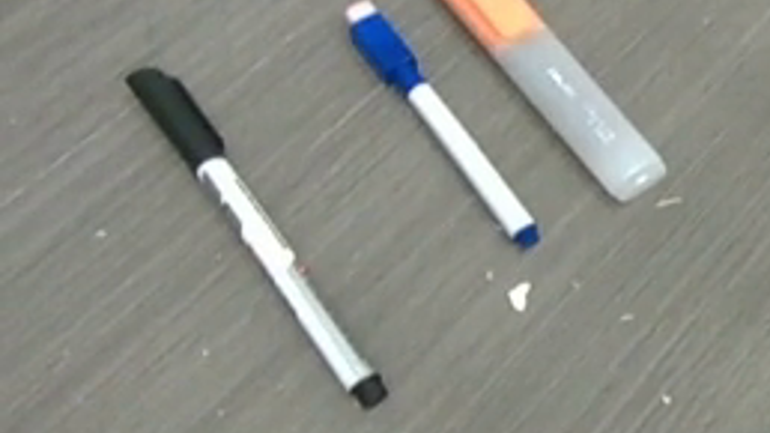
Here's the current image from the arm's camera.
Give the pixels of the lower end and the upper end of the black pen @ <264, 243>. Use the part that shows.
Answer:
<375, 404> and <144, 67>
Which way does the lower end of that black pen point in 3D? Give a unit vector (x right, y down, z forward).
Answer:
[0.50, 0.78, -0.39]
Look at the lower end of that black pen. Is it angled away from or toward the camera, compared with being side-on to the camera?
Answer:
toward the camera
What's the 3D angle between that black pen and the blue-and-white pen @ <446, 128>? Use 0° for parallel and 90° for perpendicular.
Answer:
3 deg
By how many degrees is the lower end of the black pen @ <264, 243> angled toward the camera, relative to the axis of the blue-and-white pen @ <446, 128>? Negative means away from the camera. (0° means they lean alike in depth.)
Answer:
2
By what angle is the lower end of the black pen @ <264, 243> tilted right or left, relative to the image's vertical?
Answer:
right by 34 deg
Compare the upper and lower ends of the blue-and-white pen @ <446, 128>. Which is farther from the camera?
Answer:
the upper end
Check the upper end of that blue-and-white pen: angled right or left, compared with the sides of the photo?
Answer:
left
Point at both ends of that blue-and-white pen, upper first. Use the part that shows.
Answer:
<350, 6> and <535, 243>
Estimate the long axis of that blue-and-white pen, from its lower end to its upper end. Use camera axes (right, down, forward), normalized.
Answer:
[-0.53, -0.76, 0.36]
